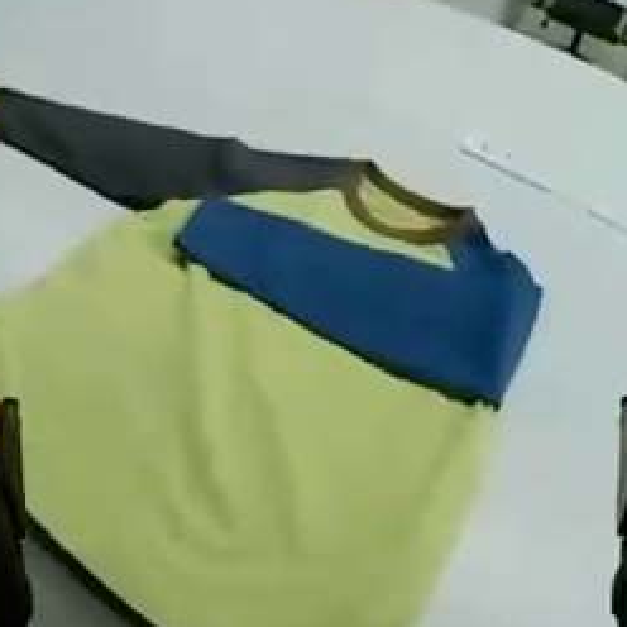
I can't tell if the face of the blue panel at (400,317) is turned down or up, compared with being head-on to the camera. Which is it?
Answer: Up
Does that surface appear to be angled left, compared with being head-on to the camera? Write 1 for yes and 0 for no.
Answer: 0
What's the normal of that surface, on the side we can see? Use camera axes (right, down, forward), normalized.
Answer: x=0.12, y=-0.64, z=-0.76
